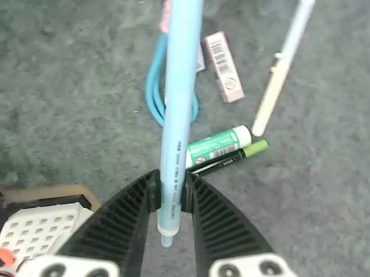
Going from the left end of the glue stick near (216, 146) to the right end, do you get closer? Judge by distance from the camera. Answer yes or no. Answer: no
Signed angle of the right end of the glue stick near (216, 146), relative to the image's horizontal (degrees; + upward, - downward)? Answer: 22
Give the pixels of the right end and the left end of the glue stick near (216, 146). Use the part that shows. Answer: (249, 132) and (183, 160)
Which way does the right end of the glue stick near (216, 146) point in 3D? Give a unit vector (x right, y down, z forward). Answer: (0.92, -0.36, 0.18)
